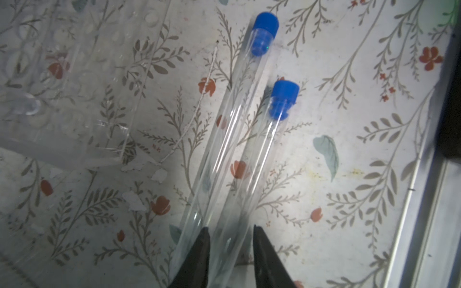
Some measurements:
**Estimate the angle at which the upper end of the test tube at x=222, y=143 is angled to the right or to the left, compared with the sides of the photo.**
Right by 19 deg

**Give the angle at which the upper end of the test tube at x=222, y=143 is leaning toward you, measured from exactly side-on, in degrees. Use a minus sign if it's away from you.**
-1

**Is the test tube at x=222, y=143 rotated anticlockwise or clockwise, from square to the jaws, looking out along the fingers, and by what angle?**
Clockwise by 22 deg

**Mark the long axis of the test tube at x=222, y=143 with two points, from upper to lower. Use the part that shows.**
x=266, y=11 and x=176, y=278

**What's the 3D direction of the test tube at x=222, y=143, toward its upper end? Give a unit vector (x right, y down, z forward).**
[0.34, -0.94, 0.03]

